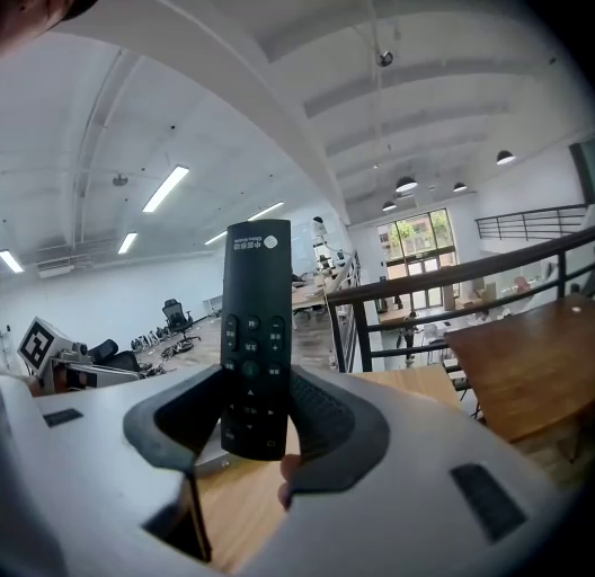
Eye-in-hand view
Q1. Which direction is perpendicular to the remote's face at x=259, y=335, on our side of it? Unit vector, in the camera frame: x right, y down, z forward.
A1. (0.12, -0.14, -0.98)

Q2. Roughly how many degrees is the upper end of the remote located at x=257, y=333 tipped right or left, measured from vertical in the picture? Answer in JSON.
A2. {"direction": "right", "degrees": 2}

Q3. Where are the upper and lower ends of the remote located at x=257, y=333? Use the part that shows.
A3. x=260, y=219 and x=253, y=460

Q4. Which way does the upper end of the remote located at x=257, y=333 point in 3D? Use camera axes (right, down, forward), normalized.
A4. (0.00, -0.99, 0.14)

